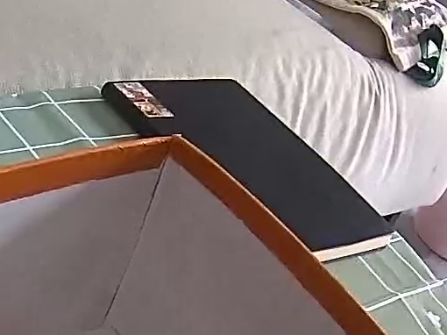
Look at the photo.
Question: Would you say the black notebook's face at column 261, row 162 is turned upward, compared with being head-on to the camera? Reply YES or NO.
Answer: YES

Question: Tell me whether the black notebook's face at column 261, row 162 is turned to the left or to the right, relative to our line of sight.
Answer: right

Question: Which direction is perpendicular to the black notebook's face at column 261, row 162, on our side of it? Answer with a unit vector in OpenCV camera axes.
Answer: [0.35, -0.79, -0.50]

